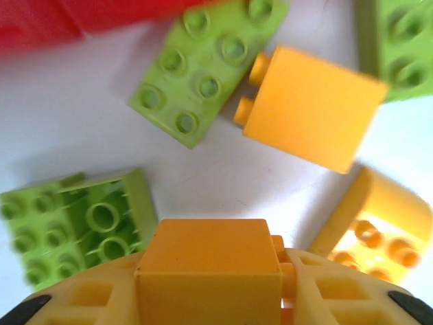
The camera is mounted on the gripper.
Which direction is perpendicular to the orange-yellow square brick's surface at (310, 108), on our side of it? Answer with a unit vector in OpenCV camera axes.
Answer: (-0.07, 0.19, -0.98)
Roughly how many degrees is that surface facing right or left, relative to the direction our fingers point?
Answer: Left by 4 degrees.
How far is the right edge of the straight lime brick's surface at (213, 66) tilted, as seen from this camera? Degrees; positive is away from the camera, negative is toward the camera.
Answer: -5
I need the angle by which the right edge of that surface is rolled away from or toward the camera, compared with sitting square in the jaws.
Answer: Toward by 4 degrees.
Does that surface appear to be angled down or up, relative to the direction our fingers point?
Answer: Up.
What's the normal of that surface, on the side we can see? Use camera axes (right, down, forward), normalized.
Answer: (-0.07, 0.21, -0.97)
